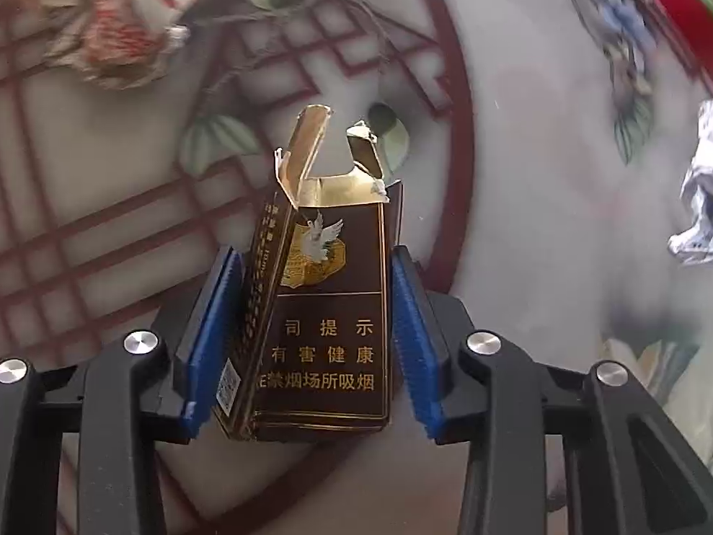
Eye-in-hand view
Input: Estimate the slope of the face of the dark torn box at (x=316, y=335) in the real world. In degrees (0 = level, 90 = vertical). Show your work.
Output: Normal (right, down, forward): x=0.00, y=-0.04, z=-1.00
Up: x=0.30, y=-0.15, z=-0.94
Result: 19 degrees
